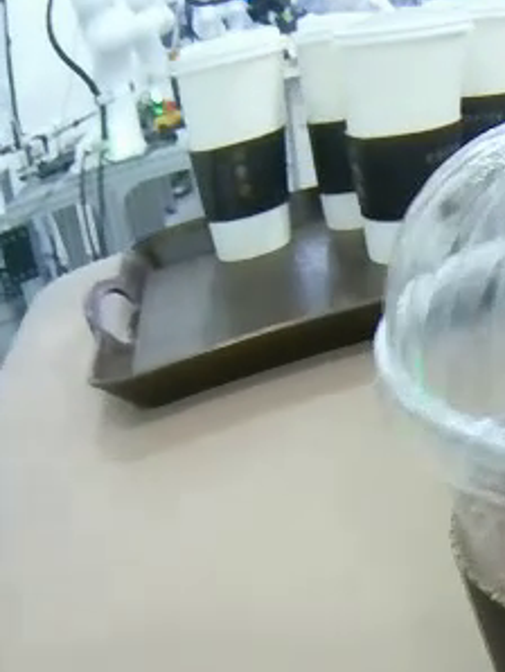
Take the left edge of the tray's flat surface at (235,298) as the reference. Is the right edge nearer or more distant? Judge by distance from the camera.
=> Nearer.
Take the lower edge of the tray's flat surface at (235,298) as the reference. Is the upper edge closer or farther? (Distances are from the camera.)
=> Farther.
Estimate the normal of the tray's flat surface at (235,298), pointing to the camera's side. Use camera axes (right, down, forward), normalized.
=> (-0.24, -0.89, -0.39)
